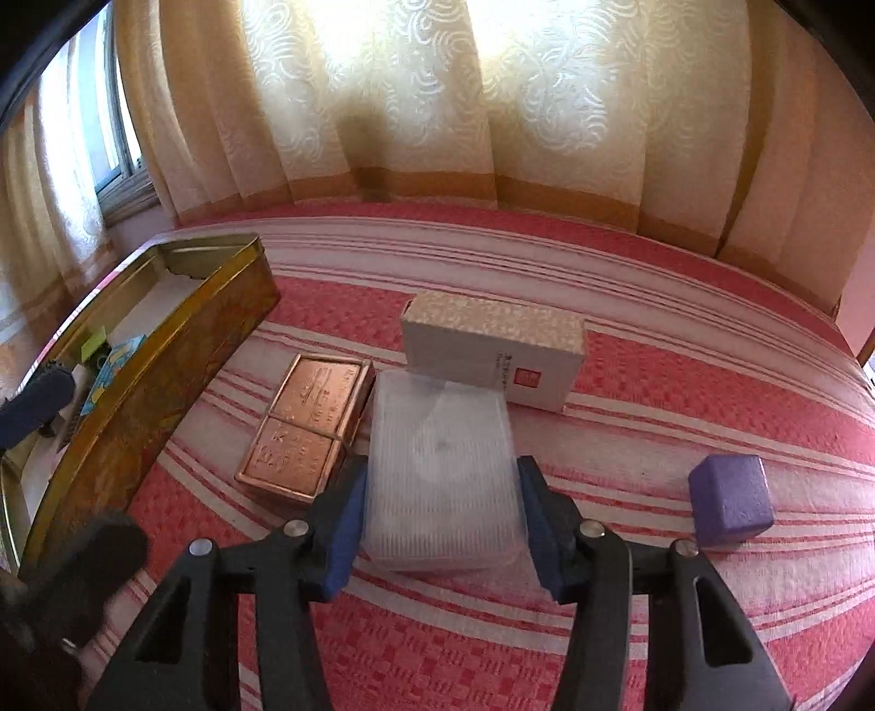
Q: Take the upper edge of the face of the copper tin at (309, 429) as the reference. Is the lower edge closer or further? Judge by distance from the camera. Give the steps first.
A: Normal (right, down, forward): (-0.03, -0.69, -0.72)
Result: closer
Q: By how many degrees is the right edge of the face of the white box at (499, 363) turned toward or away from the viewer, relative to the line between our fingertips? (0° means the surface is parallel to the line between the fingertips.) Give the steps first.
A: Normal (right, down, forward): (-0.27, 0.61, -0.74)
Line between the fingertips: (1.00, 0.00, -0.01)
Result: 15 degrees toward the viewer
